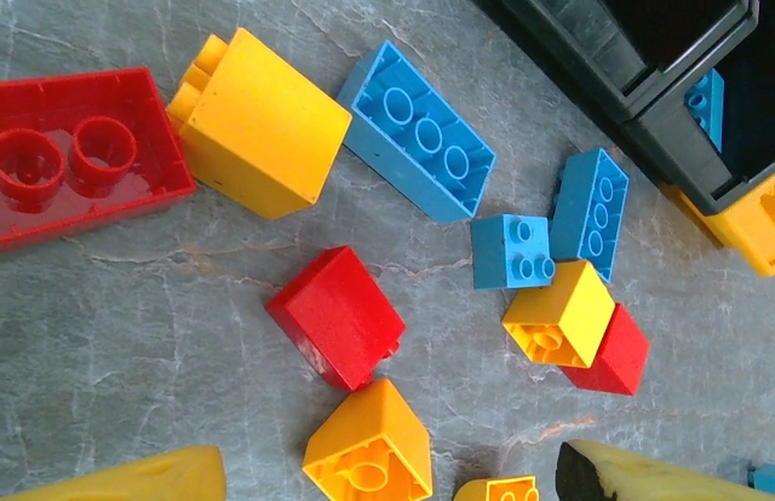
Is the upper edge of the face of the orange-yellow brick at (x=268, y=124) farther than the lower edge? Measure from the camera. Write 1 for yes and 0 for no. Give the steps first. Normal (right, down, forward): (0.60, -0.09, -0.80)
Result: 1
